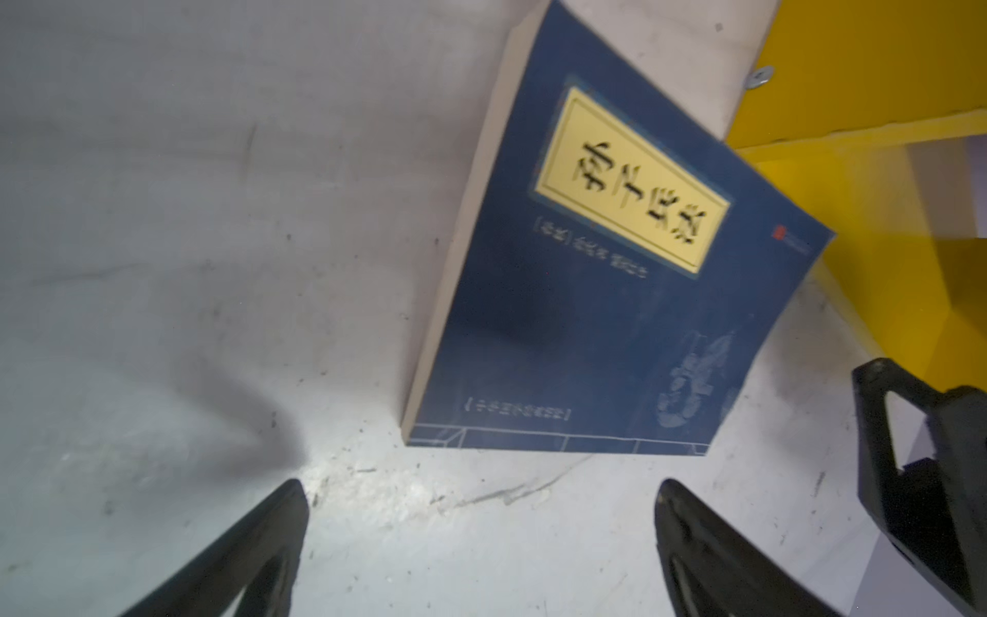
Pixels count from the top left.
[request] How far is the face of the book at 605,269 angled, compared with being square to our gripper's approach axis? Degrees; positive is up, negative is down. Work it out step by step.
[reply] Normal (right, down, forward): [0.44, 0.29, -0.85]
Fingers: [-0.03, -0.46, 0.89]
Result: 9
